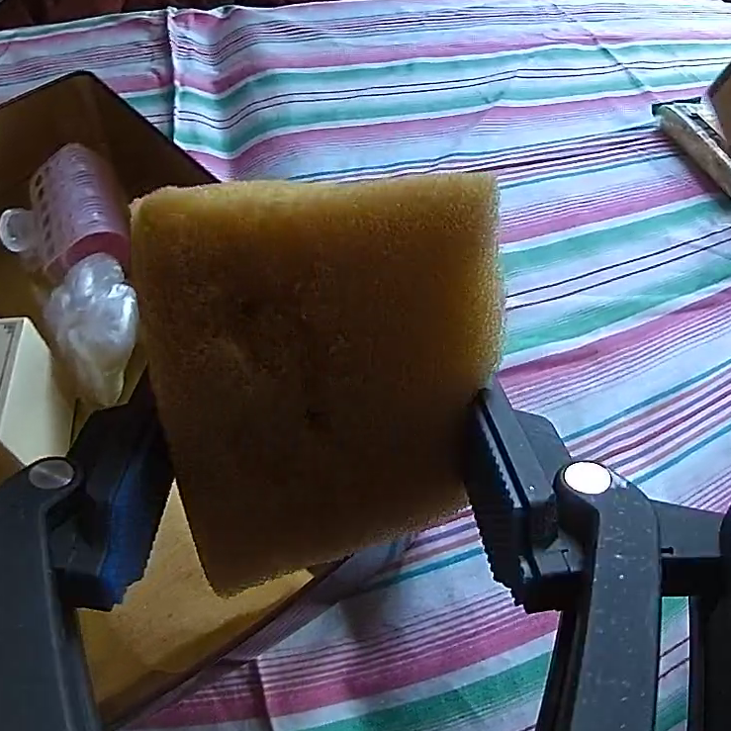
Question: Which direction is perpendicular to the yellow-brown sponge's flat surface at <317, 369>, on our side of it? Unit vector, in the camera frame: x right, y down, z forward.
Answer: x=0.31, y=0.29, z=-0.90

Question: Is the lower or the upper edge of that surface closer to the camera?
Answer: upper

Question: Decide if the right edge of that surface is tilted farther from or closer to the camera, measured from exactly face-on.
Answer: farther

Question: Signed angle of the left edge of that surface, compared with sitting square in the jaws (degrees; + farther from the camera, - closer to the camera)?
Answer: -13

